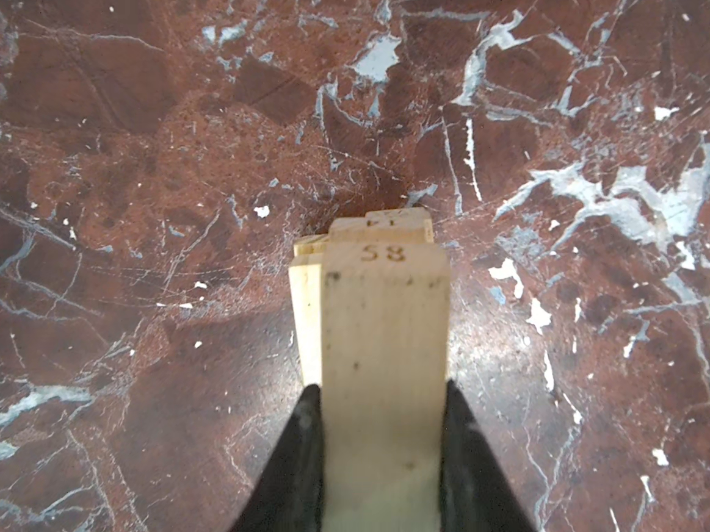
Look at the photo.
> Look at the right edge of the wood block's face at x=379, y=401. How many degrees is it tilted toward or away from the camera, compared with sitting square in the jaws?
2 deg toward.
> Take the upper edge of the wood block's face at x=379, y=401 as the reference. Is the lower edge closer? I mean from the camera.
No.
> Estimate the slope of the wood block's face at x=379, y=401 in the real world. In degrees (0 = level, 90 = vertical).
5 deg.
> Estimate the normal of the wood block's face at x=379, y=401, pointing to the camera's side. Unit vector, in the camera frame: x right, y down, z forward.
[-0.07, 0.39, -0.92]
